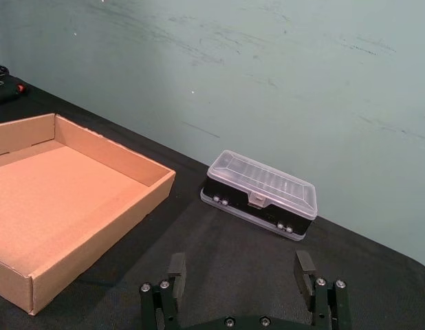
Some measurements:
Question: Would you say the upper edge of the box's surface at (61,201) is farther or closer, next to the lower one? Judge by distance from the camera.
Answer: Farther.

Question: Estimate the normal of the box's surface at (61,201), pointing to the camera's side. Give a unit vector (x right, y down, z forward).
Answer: x=0.30, y=-0.85, z=-0.44

